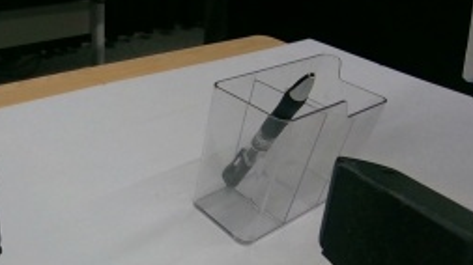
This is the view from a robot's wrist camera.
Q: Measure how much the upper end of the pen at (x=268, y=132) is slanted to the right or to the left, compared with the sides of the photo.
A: right by 38 degrees
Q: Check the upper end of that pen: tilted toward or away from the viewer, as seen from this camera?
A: toward
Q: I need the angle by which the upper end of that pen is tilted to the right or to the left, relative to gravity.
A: right by 18 degrees
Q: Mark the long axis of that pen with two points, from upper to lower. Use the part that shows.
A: (x=314, y=74) and (x=226, y=185)
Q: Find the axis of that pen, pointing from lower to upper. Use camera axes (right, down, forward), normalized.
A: (0.43, -0.64, -0.63)
